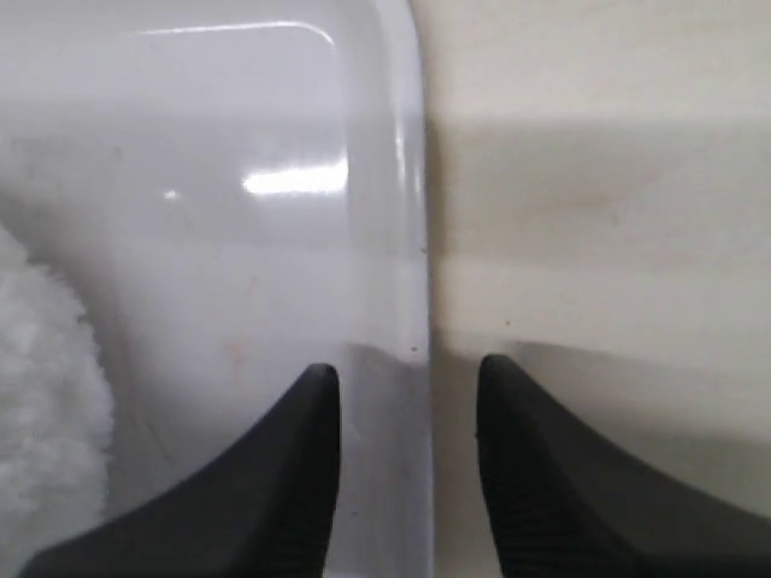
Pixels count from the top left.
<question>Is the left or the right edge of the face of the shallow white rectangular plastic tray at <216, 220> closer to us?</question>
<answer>right</answer>
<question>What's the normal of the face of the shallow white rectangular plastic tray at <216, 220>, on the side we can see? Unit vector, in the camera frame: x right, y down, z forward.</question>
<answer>[-0.24, 0.17, -0.95]</answer>
